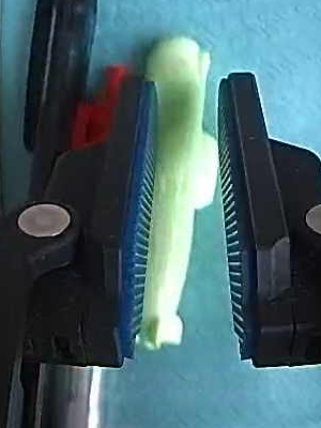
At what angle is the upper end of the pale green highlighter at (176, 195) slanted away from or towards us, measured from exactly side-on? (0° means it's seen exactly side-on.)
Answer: 5° away from us.
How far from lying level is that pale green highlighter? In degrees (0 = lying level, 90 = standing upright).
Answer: 4°.
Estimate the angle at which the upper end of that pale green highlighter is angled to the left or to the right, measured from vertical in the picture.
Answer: 6° to the right.
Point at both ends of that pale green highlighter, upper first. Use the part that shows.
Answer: (193, 36) and (158, 351)
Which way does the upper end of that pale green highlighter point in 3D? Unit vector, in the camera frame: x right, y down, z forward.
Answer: x=0.11, y=-0.99, z=0.05
